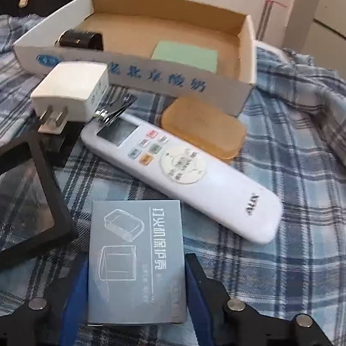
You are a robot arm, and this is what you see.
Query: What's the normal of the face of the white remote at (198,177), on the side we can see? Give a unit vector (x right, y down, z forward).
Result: x=0.14, y=-0.56, z=-0.82
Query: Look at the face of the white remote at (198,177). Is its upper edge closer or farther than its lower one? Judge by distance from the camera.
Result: farther
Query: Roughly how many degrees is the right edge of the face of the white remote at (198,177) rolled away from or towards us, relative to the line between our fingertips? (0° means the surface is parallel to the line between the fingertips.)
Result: 0°
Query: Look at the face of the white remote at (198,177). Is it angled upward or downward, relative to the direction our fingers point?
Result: up
